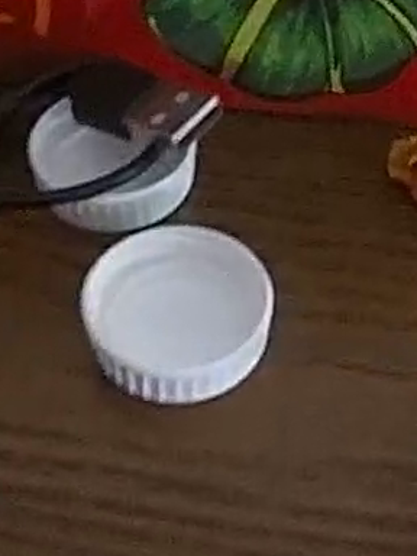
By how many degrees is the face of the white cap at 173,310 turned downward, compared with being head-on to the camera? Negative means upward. -35
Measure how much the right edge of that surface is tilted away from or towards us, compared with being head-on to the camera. 4 degrees towards
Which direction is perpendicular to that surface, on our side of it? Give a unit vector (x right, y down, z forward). x=-0.04, y=-0.59, z=-0.81
